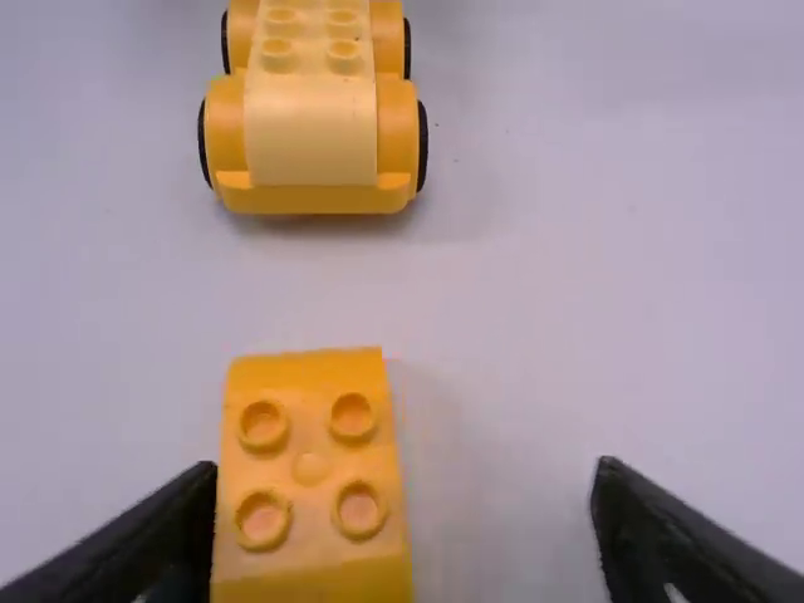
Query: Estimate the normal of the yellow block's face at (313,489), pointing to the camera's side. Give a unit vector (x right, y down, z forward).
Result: (0.08, -0.54, -0.83)
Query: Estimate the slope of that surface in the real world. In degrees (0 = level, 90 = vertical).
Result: 1°
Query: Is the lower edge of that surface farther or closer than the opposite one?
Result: Closer
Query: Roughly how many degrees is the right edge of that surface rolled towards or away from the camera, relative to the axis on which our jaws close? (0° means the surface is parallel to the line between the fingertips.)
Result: 6° away
